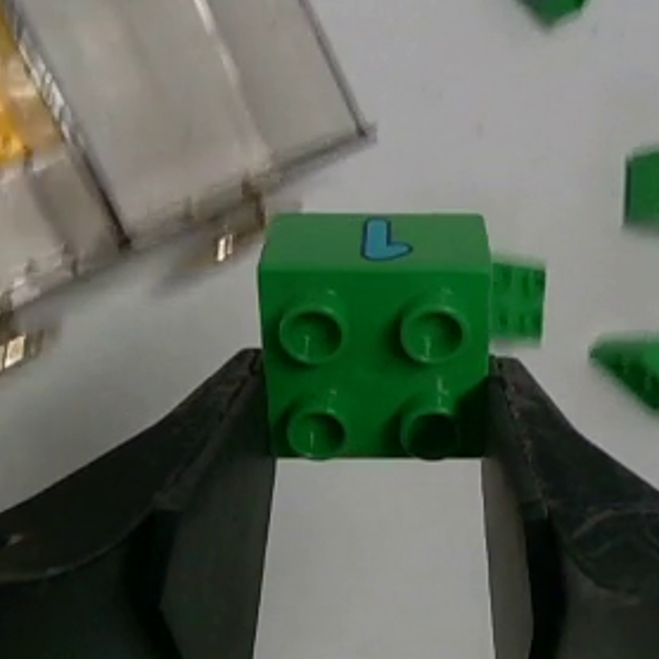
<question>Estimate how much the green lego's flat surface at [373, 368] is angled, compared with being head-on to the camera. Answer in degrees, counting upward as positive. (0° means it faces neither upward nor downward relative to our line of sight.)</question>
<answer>-30</answer>
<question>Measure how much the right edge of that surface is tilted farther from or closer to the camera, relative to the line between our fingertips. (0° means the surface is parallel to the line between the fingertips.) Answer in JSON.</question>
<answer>{"direction": "closer", "degrees": 1}</answer>
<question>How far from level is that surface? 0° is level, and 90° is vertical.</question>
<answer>42 degrees</answer>
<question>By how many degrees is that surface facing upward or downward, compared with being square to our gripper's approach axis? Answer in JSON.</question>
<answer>{"direction": "up", "degrees": 27}</answer>
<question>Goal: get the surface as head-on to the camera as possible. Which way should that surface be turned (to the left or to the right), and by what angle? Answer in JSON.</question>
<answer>{"turn": "right", "degrees": 4}</answer>
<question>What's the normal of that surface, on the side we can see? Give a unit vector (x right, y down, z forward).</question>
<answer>(-0.11, 0.46, -0.88)</answer>
